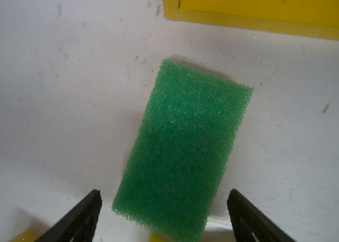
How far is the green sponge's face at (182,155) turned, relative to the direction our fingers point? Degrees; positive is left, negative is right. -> 5
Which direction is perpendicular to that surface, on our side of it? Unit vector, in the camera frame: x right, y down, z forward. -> x=-0.02, y=0.00, z=-1.00
